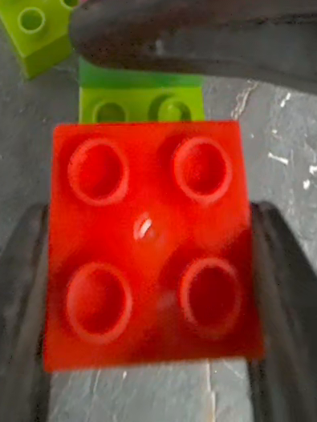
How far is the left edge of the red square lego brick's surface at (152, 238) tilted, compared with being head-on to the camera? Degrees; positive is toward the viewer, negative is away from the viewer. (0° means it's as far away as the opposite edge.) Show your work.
Normal (right, down, forward): x=0.08, y=-0.03, z=-1.00
Result: 4
